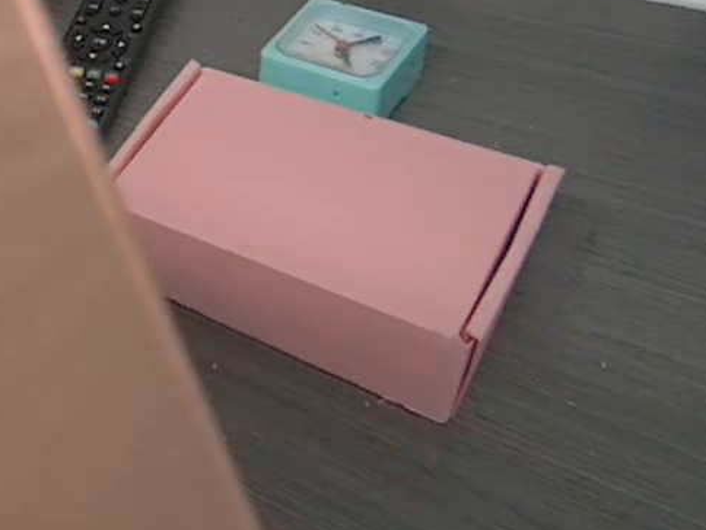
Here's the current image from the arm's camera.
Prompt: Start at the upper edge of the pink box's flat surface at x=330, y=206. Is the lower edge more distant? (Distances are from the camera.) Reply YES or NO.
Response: NO

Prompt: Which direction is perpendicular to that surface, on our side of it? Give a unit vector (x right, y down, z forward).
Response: x=0.12, y=-0.69, z=-0.71

